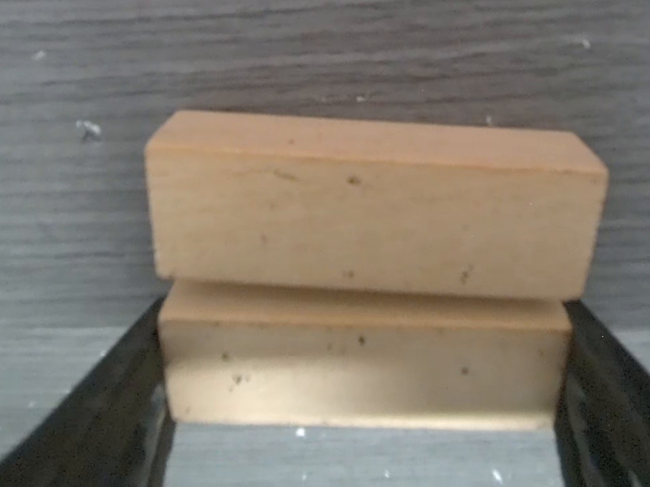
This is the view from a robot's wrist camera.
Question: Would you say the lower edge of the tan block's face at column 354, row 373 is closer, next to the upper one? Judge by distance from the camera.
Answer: no

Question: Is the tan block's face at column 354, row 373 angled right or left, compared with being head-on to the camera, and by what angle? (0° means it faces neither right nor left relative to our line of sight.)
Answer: 3 degrees left

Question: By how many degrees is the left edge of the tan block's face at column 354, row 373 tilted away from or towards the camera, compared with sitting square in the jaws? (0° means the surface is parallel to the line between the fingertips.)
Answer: 2 degrees away from the camera

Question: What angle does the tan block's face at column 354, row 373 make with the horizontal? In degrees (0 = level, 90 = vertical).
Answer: 1 degree

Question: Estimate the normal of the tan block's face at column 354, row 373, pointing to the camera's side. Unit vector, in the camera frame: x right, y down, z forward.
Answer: [-0.08, 0.60, -0.80]

